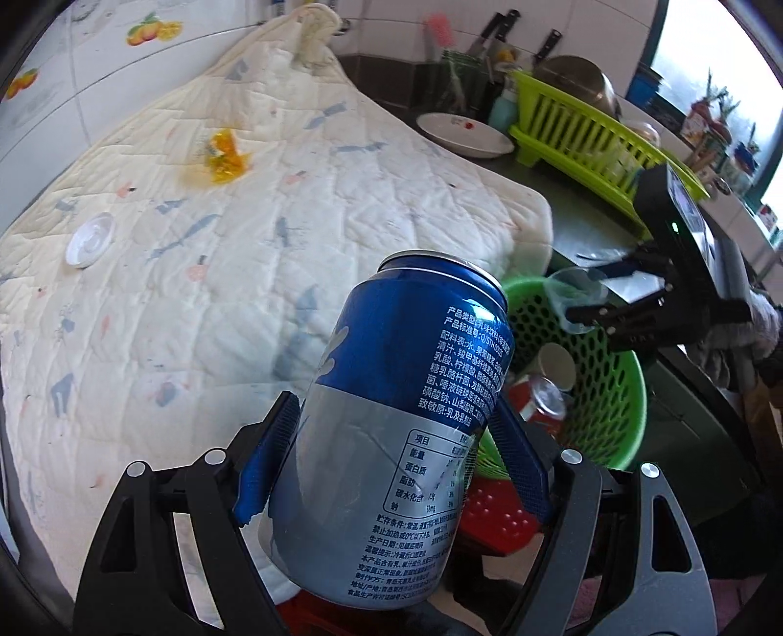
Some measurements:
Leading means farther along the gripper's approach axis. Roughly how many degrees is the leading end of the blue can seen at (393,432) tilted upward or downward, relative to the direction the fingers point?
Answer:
55° up.
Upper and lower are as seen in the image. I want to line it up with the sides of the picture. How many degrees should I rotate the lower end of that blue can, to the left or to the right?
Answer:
Turn it 17° right.
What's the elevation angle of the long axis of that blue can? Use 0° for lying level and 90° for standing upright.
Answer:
14°.
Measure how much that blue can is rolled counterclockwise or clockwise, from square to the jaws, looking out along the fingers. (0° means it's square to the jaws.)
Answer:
20° CW.
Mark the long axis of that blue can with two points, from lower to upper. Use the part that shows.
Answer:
(336,604) and (443,253)
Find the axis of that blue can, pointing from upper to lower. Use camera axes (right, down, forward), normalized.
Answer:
(-0.28, 0.90, -0.32)
